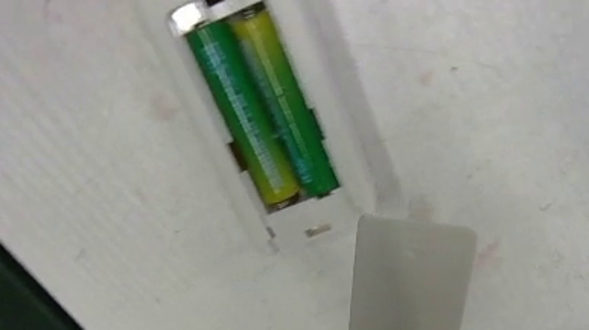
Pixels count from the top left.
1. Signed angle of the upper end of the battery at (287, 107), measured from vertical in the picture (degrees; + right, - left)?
-23
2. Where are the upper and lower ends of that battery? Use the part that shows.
(245, 8) and (324, 194)
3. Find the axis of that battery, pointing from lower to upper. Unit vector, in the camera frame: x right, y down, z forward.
(-0.39, -0.90, -0.16)
